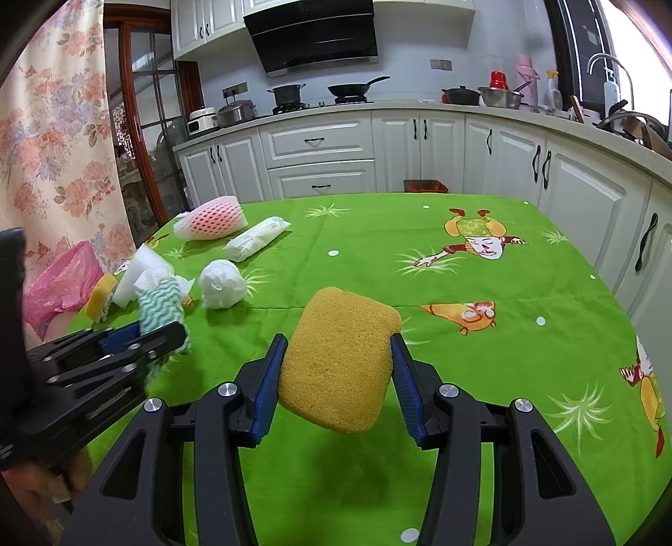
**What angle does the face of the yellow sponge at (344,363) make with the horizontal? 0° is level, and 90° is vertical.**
16 degrees

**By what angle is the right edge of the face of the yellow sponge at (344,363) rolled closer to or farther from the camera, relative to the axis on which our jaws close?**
farther from the camera by 4 degrees

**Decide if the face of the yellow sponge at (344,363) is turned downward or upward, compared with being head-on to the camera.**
upward

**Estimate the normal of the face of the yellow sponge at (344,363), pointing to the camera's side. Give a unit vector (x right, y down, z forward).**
[0.07, -0.65, -0.76]

